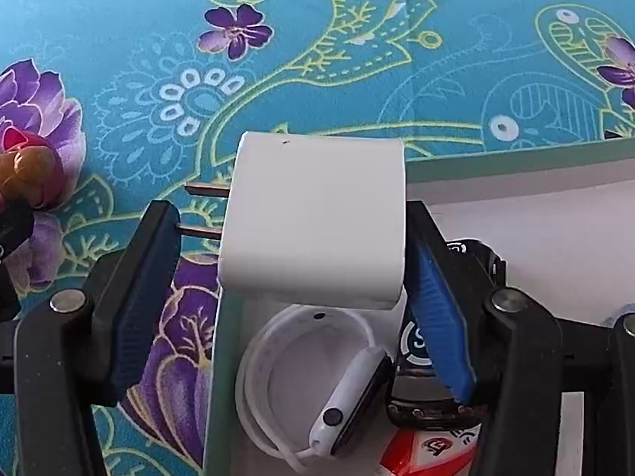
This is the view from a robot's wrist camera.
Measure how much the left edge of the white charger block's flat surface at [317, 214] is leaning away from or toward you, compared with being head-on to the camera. 1° away
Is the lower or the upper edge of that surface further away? Upper
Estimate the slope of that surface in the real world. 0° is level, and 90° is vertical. 4°
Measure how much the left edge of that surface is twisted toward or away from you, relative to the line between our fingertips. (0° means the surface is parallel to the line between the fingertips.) 5° away
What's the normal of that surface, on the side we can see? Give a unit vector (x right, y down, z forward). (-0.01, -0.33, -0.94)
